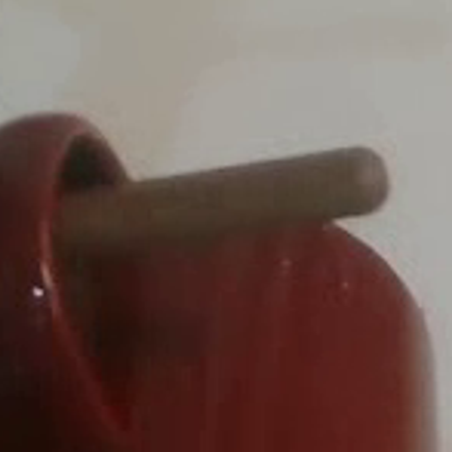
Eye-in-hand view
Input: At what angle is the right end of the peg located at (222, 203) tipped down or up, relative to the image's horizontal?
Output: 9 deg up
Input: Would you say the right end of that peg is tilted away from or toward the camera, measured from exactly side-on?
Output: toward the camera
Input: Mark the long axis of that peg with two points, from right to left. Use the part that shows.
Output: (388, 178) and (53, 228)
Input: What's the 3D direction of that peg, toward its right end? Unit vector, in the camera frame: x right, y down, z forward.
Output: x=0.94, y=-0.15, z=-0.30
